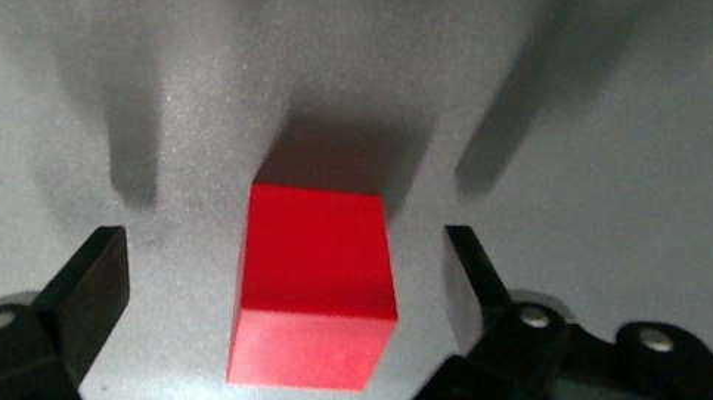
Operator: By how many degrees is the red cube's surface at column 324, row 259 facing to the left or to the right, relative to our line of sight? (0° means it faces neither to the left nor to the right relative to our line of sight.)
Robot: 12 degrees to the right
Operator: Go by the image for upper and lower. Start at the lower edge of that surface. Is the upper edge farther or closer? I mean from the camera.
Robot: farther
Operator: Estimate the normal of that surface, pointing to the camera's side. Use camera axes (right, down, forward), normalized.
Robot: [0.22, -0.61, -0.76]
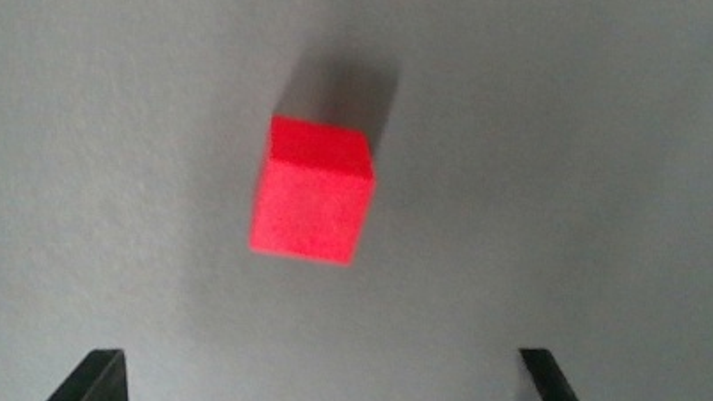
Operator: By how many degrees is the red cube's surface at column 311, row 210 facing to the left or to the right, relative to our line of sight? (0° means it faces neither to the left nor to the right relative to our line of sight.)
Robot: 2 degrees to the right
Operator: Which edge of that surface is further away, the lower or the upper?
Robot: the lower edge
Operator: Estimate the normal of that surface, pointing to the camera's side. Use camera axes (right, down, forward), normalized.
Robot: [0.09, 0.50, -0.86]
